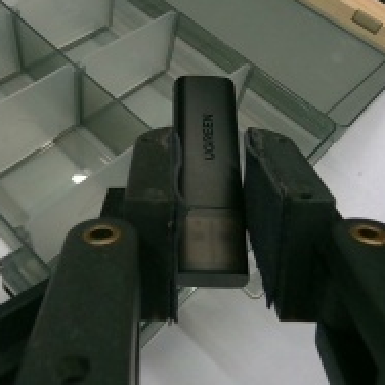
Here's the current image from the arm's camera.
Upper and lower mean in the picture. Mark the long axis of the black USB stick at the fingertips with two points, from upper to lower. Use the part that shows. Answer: (x=206, y=75) and (x=213, y=286)
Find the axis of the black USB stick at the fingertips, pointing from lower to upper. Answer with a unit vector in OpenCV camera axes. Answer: [-0.01, -0.90, 0.43]
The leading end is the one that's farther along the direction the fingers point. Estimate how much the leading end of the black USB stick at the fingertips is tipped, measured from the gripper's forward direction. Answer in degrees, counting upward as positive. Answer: 39
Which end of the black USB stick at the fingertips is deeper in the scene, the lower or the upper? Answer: Upper.
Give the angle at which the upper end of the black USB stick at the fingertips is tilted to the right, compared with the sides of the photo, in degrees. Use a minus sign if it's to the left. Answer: -2
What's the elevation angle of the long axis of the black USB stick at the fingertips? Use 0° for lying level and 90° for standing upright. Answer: 5 degrees.
